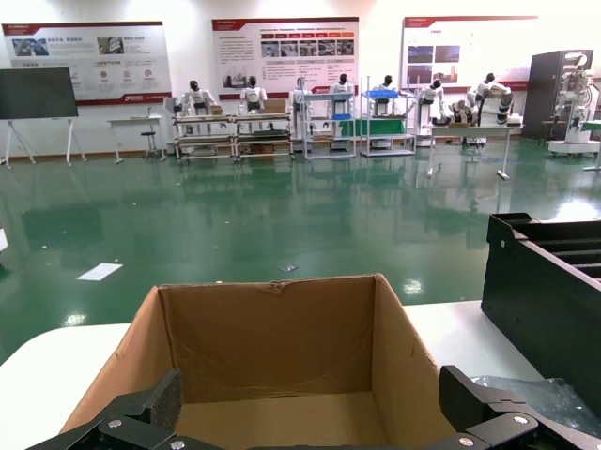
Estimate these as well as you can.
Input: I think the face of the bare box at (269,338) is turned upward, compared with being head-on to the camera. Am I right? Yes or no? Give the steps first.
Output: Normal (right, down, forward): [0.05, 0.32, -0.95]
Result: No
